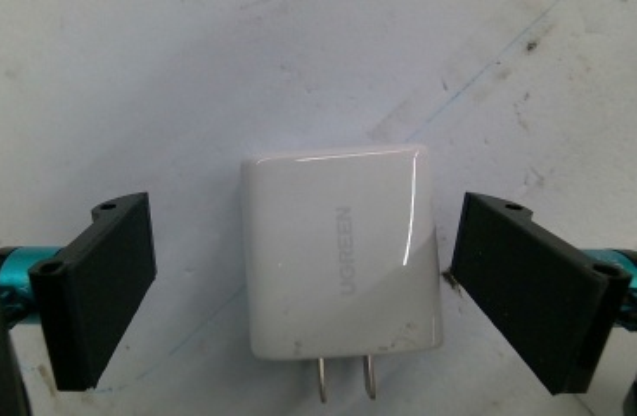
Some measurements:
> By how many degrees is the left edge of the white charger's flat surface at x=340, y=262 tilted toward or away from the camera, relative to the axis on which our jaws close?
away from the camera by 1°
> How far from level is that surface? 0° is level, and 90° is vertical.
2°
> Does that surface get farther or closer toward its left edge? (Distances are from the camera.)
closer
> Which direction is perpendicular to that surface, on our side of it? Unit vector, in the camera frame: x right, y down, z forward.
x=0.11, y=-0.01, z=-0.99
